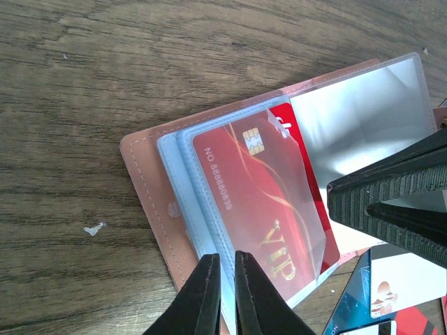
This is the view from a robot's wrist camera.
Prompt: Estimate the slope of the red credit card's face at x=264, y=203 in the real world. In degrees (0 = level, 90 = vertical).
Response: 1 degree.

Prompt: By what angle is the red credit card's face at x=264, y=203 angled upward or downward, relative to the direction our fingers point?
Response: 27 degrees up.

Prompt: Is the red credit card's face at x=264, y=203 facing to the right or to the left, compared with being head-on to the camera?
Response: Right.

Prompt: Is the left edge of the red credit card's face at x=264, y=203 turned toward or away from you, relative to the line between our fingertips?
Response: Toward.

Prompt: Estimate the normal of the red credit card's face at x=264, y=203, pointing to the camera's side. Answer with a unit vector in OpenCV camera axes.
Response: x=0.44, y=-0.05, z=-0.89

